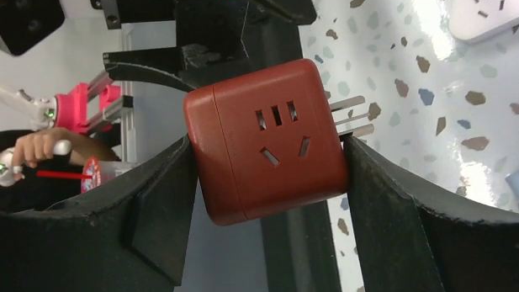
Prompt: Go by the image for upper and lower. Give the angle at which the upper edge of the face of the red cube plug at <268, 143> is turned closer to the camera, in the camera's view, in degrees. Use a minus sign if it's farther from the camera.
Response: 1

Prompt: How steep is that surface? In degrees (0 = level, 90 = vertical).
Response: 40°

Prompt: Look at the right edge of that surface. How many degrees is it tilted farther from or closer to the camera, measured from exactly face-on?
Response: Closer by 5°

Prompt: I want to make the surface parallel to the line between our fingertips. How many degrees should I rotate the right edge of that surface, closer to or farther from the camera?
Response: Turn it farther from the camera by 4°

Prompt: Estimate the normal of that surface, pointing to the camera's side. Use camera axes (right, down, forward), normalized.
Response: x=-0.12, y=0.03, z=-0.99

